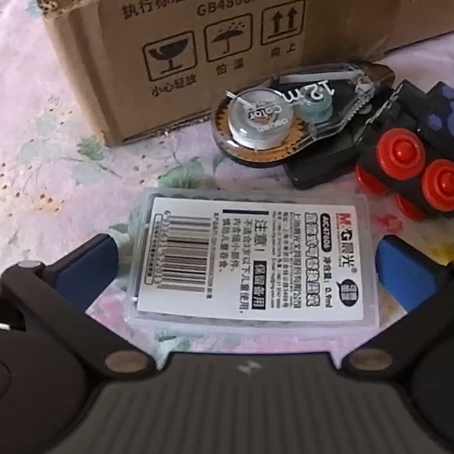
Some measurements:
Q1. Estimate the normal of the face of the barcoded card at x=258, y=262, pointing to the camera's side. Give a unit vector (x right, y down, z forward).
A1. (-0.09, -0.42, -0.90)

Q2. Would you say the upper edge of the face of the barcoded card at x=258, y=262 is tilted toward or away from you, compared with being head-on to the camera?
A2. Away.

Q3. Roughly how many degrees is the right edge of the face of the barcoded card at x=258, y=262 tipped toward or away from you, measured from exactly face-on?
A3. 1° toward.

